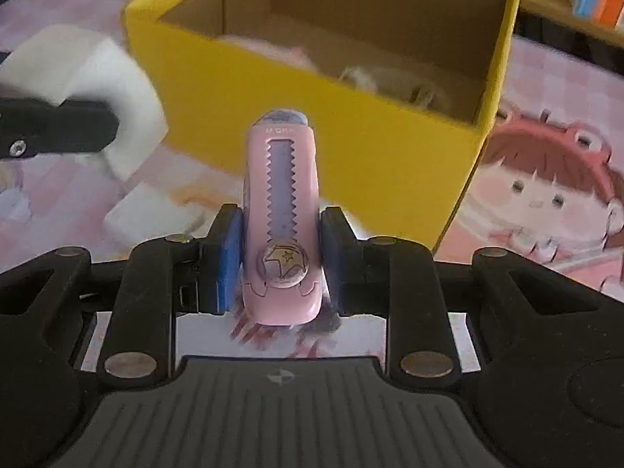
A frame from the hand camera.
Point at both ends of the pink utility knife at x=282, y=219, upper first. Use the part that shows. x=276, y=109 and x=287, y=328
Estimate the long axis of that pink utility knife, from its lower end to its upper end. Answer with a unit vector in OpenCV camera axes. (-0.07, -0.93, 0.35)
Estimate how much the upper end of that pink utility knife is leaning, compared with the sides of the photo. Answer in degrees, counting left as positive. 3
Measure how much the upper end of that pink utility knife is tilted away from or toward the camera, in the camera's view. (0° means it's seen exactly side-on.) away by 24°
